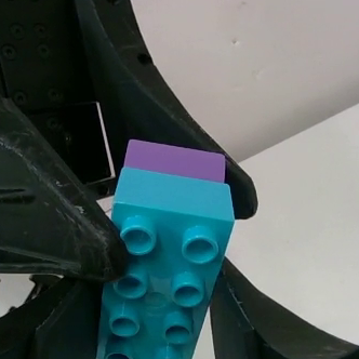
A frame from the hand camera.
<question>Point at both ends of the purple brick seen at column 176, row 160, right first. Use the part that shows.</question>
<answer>column 226, row 169 and column 125, row 152</answer>
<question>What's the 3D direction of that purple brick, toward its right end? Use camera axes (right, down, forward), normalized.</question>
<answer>[0.98, 0.16, 0.11]</answer>
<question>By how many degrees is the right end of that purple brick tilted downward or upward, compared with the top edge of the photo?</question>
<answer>9 deg downward</answer>
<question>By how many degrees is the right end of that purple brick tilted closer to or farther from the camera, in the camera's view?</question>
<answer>5 deg farther from the camera</answer>
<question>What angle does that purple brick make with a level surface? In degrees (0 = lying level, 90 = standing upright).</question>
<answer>41 deg</answer>
